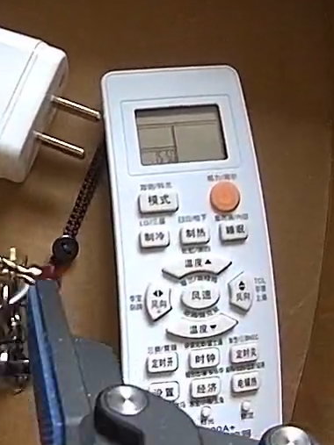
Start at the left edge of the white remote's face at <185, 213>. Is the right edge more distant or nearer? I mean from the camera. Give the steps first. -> Normal (right, down, forward): x=0.13, y=-0.24, z=-0.96
Result: More distant
